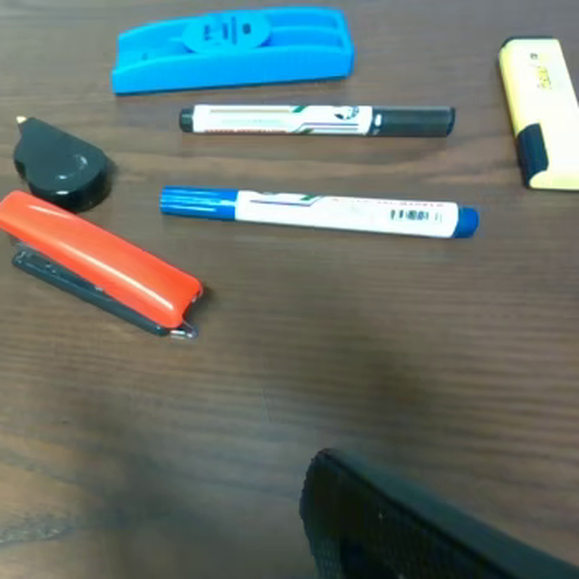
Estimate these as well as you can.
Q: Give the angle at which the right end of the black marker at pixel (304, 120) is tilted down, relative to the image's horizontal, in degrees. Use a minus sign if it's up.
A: 1
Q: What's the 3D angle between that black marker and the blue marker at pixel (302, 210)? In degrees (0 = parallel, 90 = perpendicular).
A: 2°
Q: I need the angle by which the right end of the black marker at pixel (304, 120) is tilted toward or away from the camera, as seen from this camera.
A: 4° away
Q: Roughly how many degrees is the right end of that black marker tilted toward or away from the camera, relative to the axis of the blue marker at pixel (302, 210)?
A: 2° away
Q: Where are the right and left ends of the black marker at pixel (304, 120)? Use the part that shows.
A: (454, 122) and (179, 119)
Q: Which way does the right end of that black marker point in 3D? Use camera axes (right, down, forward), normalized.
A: [0.99, 0.11, 0.09]
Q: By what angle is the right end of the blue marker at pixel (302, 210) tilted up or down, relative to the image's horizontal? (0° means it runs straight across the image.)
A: 4° down
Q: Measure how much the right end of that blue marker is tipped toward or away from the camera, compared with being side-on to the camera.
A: 4° away
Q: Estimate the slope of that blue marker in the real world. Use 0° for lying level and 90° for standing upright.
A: 1°
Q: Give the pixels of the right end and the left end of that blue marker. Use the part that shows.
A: (478, 224) and (160, 200)
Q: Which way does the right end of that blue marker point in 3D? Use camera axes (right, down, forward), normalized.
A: [0.99, 0.13, 0.06]
